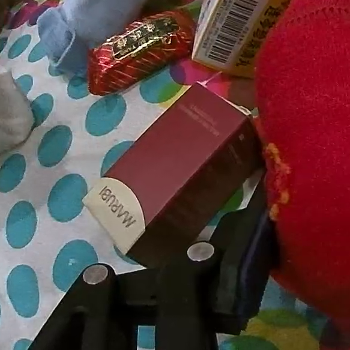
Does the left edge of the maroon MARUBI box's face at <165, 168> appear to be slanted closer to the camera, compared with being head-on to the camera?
No
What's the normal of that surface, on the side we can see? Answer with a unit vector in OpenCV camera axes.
x=-0.39, y=-0.43, z=-0.82
